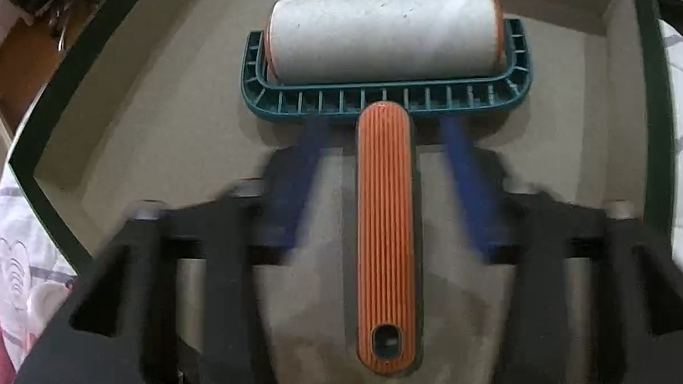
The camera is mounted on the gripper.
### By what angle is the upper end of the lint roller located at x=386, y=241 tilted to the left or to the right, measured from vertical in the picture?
To the left by 1°

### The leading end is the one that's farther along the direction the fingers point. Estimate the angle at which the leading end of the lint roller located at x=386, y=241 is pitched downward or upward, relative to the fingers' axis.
Upward by 42°

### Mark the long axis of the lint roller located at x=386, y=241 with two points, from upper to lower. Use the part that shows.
x=384, y=102 and x=388, y=375

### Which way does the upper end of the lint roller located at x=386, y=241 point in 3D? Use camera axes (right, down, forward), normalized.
[0.03, -0.99, 0.13]

